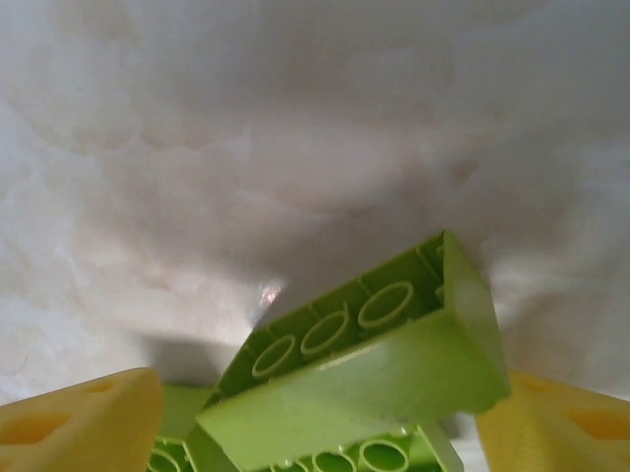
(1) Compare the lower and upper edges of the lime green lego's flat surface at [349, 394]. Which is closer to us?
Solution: Upper.
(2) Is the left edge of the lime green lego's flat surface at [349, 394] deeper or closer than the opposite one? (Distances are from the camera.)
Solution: Deeper.
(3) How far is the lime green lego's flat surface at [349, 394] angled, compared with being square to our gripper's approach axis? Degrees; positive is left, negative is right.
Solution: 16
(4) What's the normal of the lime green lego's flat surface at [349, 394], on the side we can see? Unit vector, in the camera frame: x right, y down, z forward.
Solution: [-0.28, 0.40, -0.87]
